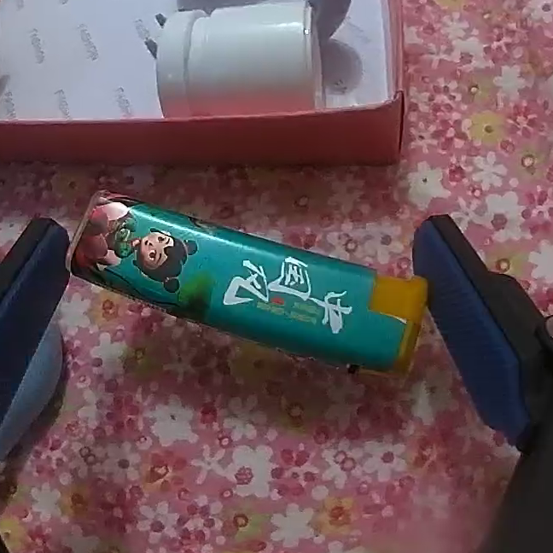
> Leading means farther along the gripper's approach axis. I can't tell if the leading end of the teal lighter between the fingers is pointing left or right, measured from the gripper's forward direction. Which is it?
left
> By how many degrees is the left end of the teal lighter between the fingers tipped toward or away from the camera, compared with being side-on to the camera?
8° away from the camera
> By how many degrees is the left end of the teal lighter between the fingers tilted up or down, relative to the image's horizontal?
18° up
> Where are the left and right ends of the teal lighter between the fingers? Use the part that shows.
[78, 225] and [418, 334]
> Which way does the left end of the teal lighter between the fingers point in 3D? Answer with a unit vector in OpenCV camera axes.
(-0.95, -0.30, 0.07)
